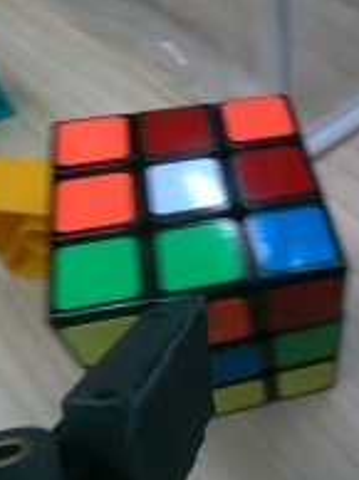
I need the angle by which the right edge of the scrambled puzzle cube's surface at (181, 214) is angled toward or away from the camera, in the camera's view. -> 12 degrees toward
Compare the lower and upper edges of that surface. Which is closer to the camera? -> Lower
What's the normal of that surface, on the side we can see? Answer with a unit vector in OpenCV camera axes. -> x=-0.17, y=-0.57, z=-0.80
